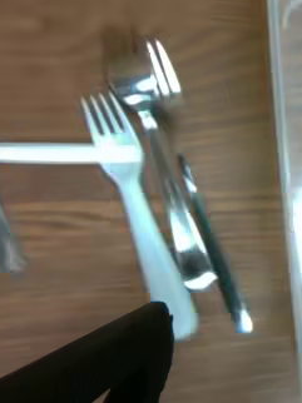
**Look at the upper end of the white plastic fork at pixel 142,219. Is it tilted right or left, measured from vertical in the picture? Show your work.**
Ends: upper 96,95; lower 187,337
Result: Left.

